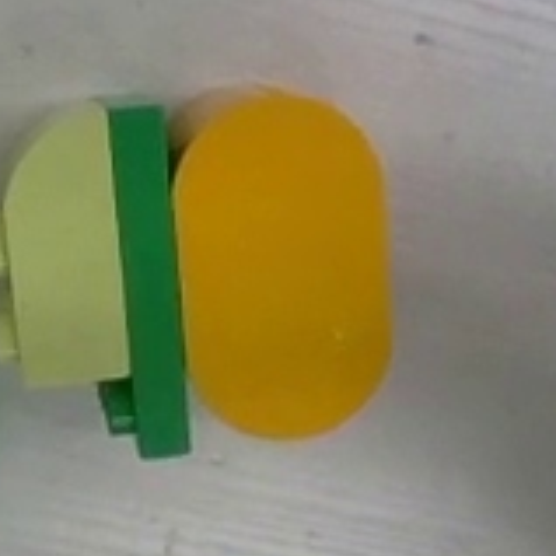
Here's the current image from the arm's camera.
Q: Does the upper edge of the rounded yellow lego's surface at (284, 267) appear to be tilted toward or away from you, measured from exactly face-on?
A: Toward me
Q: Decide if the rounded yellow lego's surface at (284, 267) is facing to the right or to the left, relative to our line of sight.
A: To the right
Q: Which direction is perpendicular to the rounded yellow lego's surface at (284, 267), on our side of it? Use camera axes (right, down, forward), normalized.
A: (0.20, 0.19, -0.96)
